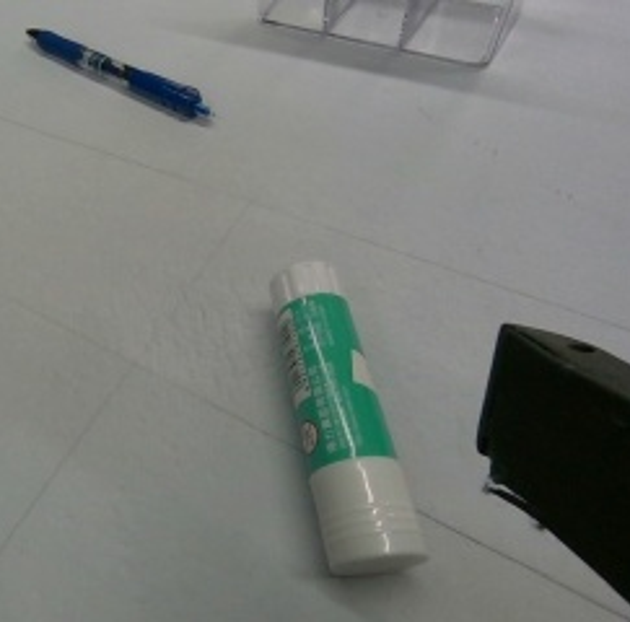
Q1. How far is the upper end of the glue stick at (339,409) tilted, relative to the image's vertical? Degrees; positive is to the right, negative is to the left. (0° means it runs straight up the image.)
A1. -16

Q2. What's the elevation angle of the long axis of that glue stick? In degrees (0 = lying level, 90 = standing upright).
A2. 3 degrees.

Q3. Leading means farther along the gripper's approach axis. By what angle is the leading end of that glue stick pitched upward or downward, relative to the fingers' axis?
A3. Up by 41 degrees.

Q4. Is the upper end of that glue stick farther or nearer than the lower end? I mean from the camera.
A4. Farther.

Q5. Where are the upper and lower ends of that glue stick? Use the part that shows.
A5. (298,264) and (384,572)

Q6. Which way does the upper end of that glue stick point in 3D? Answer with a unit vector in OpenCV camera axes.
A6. x=-0.24, y=-0.85, z=0.47

